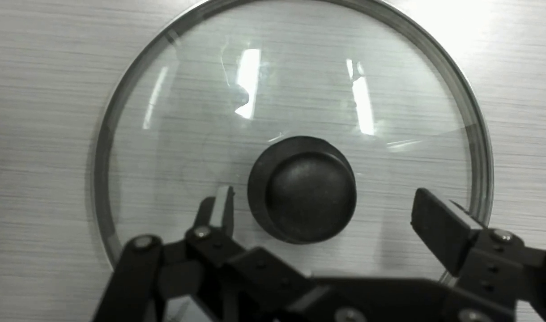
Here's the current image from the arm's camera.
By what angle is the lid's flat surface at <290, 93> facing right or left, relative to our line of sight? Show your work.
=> Normal (right, down, forward): (0.08, 0.06, -0.99)
Result: right by 8°
